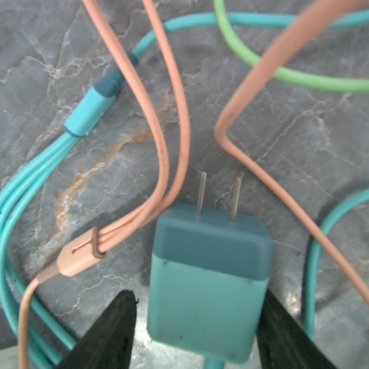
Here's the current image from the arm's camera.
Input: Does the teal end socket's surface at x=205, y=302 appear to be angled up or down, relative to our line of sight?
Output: down
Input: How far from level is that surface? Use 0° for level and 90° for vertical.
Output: 1°
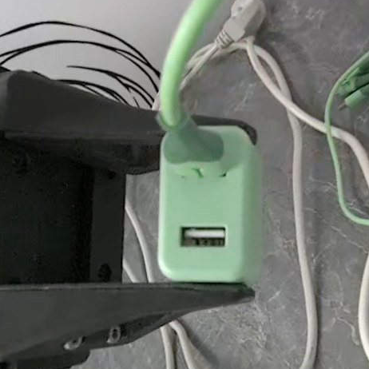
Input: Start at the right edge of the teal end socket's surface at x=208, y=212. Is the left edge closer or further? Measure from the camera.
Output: further
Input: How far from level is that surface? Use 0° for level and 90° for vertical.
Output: 43°
